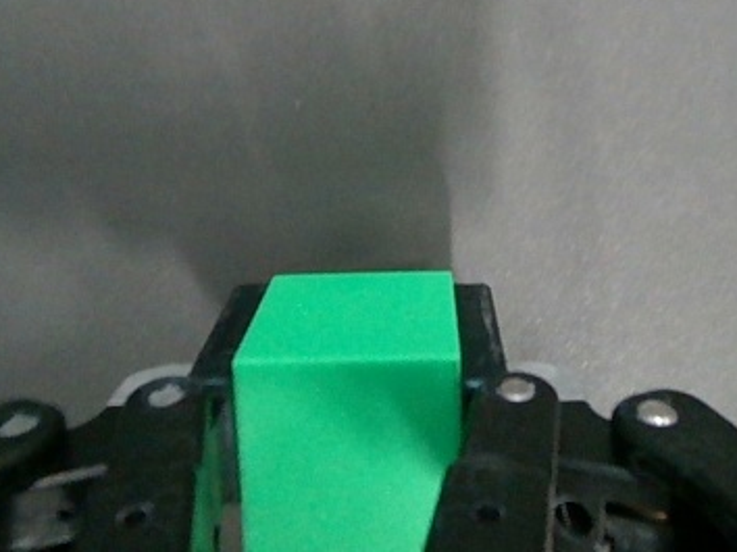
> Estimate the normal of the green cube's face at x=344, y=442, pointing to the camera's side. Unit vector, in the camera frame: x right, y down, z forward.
(-0.04, 0.33, -0.94)
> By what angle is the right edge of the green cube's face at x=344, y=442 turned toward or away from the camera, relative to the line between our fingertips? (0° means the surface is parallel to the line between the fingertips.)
1° away
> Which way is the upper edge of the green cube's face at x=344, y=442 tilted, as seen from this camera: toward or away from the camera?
toward
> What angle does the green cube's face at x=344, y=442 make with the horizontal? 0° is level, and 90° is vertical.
6°
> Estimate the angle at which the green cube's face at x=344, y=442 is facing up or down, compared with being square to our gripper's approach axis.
0°
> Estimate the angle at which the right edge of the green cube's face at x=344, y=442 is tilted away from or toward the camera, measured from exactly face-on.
4° toward
